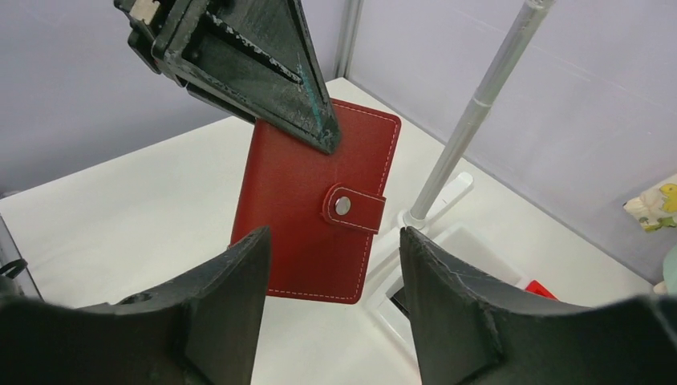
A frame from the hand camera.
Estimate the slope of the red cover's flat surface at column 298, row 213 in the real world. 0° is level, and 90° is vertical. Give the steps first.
Normal (right, down, forward): x=0.19, y=0.09, z=-0.98
Up: x=0.16, y=-0.67, z=-0.72
Result: 47 deg.
